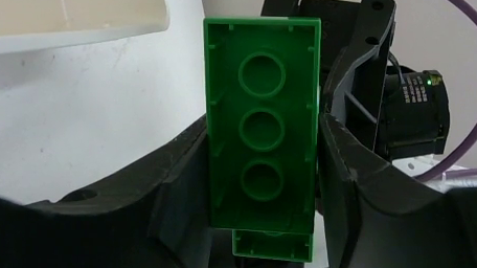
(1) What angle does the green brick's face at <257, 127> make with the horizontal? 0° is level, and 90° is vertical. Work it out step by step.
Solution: Normal (right, down, forward): (-0.13, 0.28, -0.95)
Up: (0.96, -0.11, -0.26)
Result: 85°
